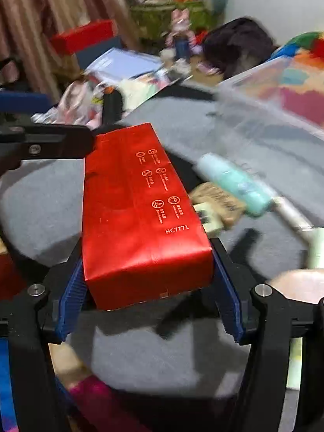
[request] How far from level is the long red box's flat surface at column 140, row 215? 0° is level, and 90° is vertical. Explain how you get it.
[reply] Normal (right, down, forward): (-0.08, -0.65, -0.76)
Up: (-0.03, -0.60, -0.80)
Result: 5 degrees
